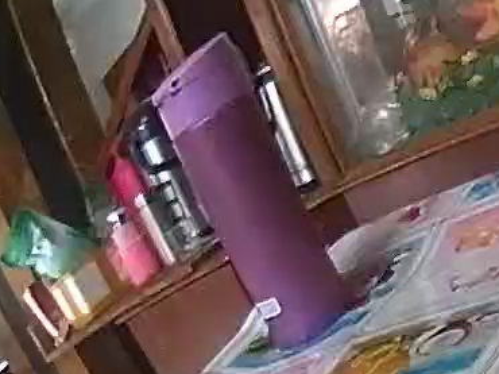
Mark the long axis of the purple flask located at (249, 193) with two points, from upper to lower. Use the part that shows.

(187, 52) and (320, 332)

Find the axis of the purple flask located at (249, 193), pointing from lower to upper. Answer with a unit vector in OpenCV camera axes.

(-0.48, -0.88, -0.03)

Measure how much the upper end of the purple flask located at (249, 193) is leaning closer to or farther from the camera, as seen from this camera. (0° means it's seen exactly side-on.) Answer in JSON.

{"direction": "closer", "degrees": 2}

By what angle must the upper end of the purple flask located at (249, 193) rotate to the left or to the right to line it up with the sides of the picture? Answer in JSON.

{"turn": "right", "degrees": 26}

